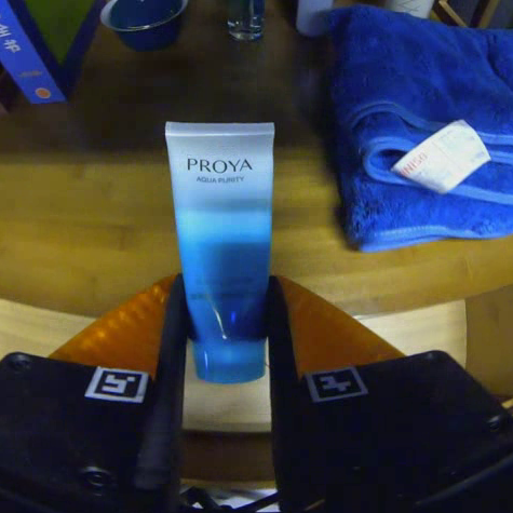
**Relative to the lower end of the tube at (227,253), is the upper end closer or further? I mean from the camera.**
Closer.

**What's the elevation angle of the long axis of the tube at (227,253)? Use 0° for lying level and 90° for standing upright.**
41°.

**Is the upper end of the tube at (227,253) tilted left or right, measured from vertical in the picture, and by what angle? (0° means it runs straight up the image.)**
2° left.

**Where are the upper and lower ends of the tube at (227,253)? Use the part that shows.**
(222,121) and (232,382)

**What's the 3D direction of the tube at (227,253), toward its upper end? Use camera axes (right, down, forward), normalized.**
(0.00, -0.87, -0.49)

